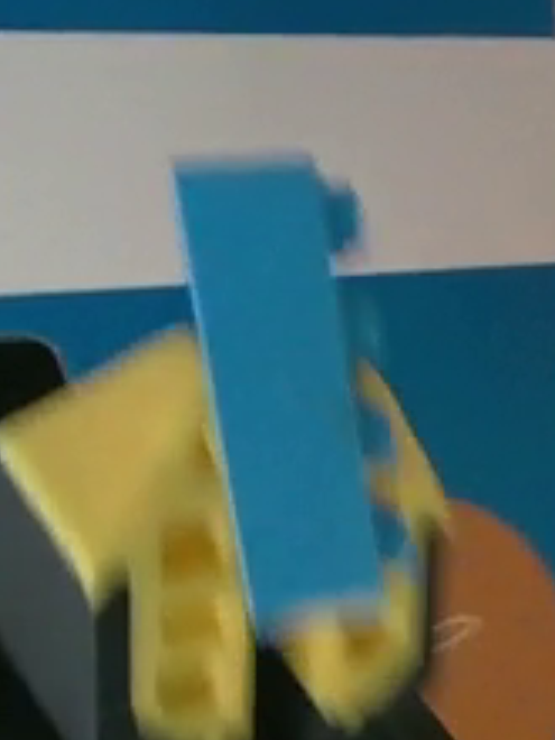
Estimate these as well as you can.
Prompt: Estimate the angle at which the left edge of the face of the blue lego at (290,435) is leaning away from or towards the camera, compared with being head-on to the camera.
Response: Towards by 7 deg.

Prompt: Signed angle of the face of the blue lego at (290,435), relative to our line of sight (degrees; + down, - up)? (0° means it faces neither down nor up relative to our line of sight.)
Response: 0

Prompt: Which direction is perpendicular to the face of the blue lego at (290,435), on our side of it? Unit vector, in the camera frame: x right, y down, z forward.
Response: [0.12, -0.04, -0.99]

